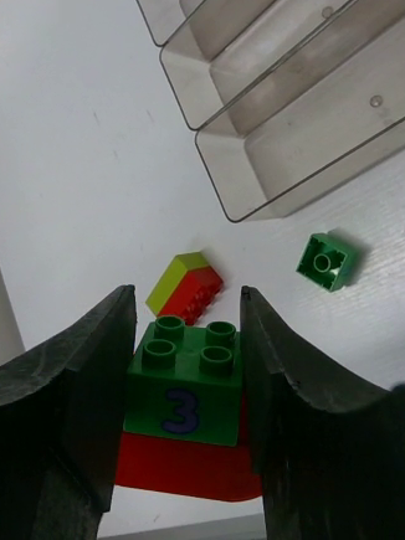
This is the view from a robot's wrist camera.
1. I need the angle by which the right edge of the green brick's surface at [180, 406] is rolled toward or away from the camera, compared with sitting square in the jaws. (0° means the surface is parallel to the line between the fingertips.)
toward the camera by 3 degrees
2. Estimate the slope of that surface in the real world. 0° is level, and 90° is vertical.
39 degrees
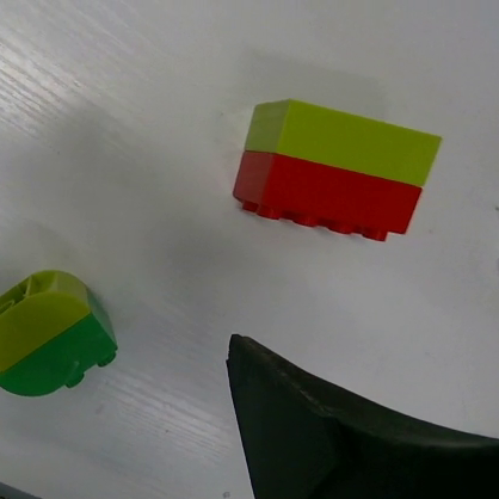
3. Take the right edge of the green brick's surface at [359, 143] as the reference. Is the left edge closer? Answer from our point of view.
yep
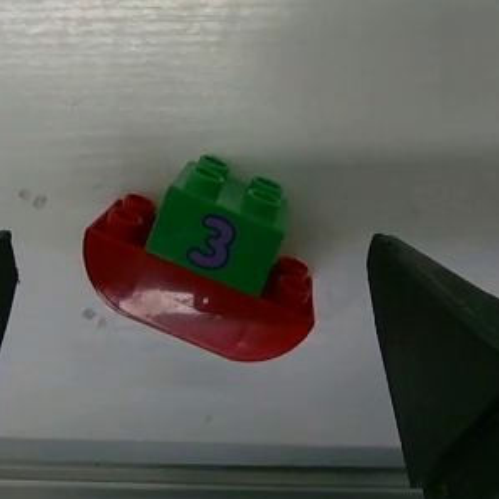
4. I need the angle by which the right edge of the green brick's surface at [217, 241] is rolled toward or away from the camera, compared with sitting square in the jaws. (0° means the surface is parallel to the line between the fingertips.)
toward the camera by 6 degrees
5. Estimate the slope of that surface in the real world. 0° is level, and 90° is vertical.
4 degrees
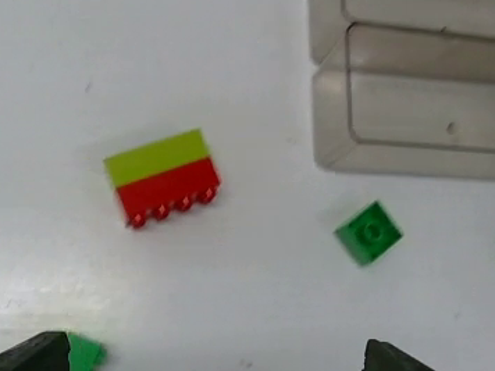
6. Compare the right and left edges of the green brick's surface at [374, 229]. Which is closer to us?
the left edge
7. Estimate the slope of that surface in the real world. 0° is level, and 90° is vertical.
5 degrees
